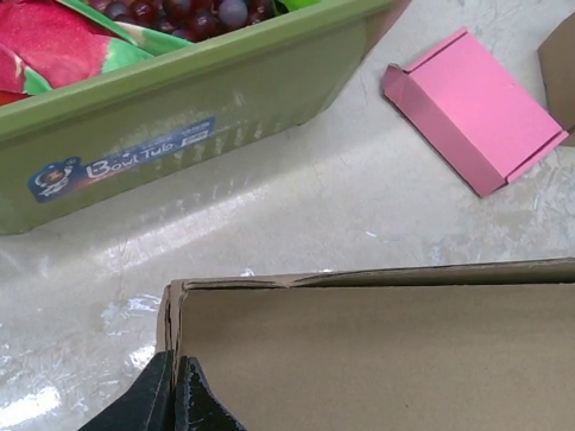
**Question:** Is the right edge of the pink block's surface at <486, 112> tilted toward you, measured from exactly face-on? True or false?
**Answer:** False

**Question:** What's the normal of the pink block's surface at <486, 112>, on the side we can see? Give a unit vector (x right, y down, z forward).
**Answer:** (0.28, -0.37, -0.89)

